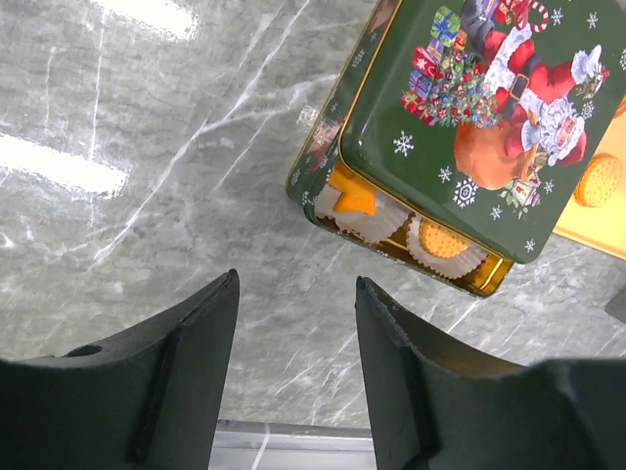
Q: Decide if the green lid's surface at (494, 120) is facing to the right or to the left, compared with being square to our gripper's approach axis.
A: Right.
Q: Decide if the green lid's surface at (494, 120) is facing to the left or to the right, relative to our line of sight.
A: Right.
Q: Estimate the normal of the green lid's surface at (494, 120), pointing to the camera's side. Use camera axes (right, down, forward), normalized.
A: x=0.36, y=0.25, z=-0.90
